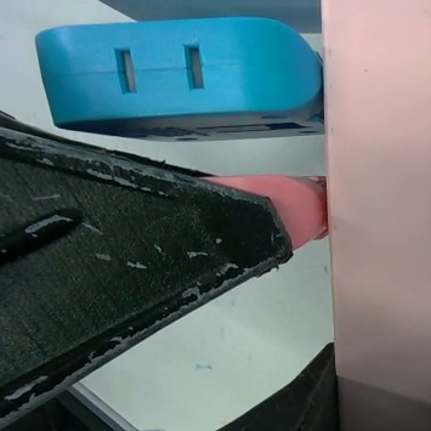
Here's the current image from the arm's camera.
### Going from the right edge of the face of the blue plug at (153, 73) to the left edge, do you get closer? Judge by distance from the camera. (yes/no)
No

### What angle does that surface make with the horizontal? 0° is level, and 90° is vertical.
30 deg

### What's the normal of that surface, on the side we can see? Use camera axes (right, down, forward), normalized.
x=-0.35, y=0.12, z=-0.93

